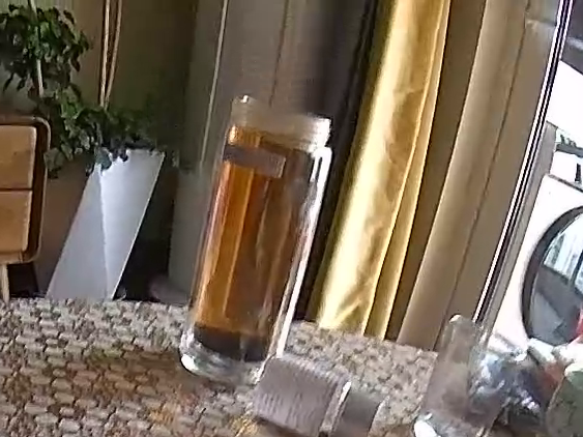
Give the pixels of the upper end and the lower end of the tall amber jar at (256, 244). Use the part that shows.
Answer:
(283, 107) and (224, 384)
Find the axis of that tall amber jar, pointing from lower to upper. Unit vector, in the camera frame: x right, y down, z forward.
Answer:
(0.24, -0.94, -0.25)
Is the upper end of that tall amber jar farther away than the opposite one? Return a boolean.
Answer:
false
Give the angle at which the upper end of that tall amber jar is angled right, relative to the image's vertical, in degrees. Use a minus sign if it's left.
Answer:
12
